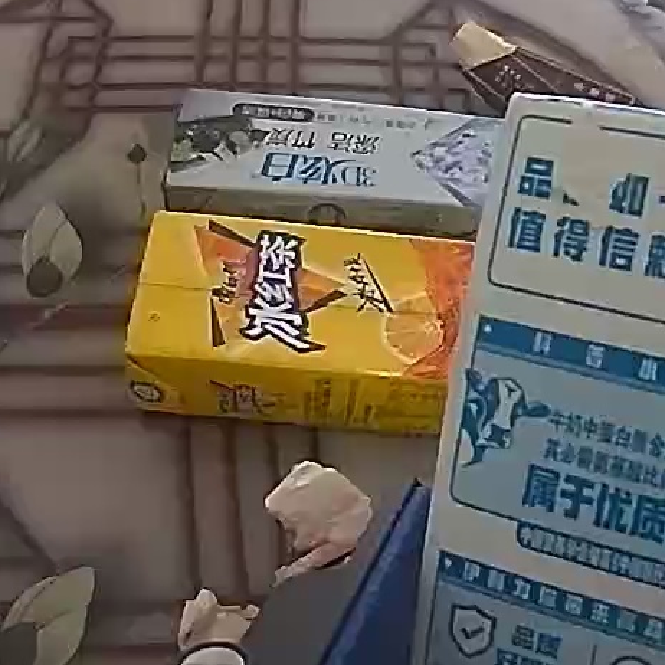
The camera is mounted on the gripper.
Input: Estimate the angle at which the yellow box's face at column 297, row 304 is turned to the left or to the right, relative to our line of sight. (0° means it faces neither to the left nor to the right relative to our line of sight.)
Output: Right by 4 degrees
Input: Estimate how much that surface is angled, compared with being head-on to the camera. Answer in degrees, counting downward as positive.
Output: -32
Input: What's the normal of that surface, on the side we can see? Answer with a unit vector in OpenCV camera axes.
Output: (0.09, -0.51, -0.86)
